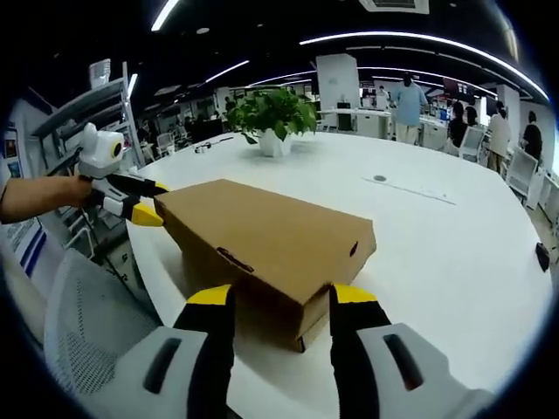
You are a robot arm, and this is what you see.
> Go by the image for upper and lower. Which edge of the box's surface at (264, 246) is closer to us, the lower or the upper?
the lower edge
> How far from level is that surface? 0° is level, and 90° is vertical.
12 degrees
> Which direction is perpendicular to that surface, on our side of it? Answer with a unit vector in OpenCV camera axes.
x=0.02, y=-0.91, z=-0.41
